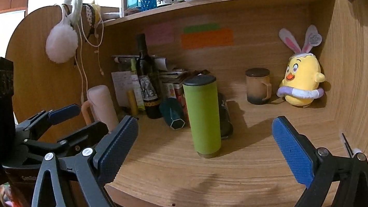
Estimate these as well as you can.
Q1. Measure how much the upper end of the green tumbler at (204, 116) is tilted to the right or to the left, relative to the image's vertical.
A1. 6 degrees to the left

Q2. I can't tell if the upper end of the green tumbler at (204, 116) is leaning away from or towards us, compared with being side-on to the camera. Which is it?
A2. towards us

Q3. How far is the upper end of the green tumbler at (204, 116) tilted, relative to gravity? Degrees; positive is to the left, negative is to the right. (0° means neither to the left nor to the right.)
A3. -1

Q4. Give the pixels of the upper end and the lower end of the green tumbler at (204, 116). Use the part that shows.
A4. (199, 75) and (209, 157)

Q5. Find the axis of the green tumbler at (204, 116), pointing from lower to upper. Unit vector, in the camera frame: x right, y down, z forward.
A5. (-0.14, -0.90, -0.42)

